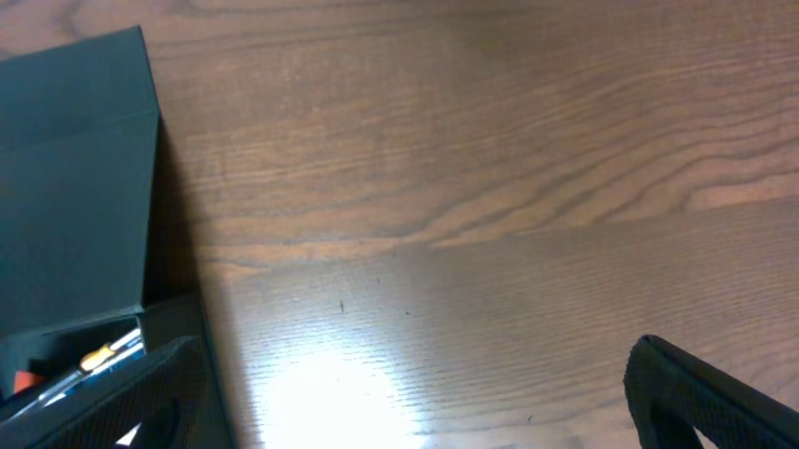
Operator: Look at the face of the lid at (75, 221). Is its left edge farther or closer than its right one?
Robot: farther
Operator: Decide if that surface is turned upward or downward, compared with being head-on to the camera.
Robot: up
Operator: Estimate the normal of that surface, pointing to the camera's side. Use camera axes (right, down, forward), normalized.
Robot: x=-0.13, y=-0.44, z=-0.89
